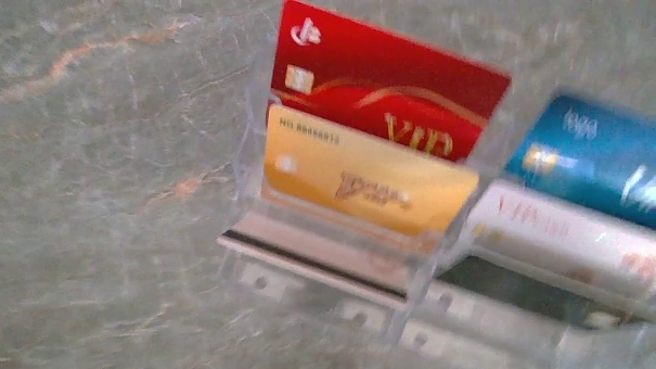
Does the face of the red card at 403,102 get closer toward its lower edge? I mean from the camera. No
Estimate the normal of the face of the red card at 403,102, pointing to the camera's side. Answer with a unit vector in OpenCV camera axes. (-0.24, 0.58, -0.78)
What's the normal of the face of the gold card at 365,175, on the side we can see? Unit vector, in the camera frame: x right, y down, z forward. (-0.28, 0.66, -0.70)
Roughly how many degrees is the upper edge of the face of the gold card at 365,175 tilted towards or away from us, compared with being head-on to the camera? 41 deg towards
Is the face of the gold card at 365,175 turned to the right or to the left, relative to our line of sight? Left
